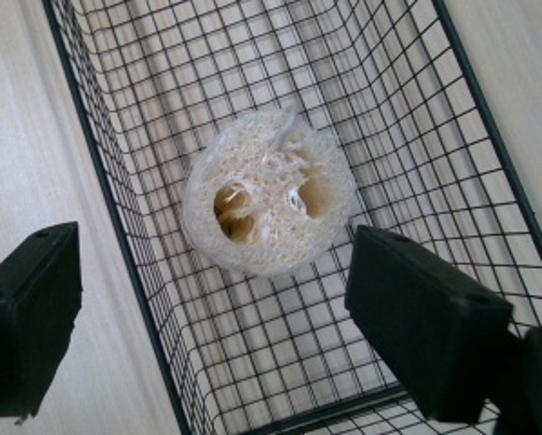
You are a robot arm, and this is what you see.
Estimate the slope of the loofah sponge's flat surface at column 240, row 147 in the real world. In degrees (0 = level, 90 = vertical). 15 deg
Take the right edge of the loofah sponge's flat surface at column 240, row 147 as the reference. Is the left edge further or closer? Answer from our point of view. closer
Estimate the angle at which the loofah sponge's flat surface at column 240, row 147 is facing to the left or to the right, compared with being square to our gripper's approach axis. 0 deg
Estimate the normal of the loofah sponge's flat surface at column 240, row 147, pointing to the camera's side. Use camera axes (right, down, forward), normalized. (0.24, 0.17, -0.95)
